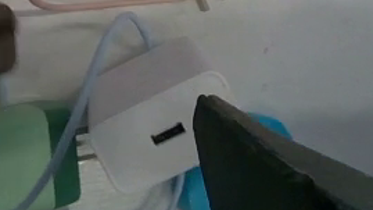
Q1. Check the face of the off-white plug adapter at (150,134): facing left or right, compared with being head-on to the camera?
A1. Right

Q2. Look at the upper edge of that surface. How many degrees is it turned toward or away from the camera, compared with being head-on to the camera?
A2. Toward the camera by 22 degrees

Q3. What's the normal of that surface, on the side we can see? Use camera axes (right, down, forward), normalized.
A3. [0.20, 0.33, -0.92]

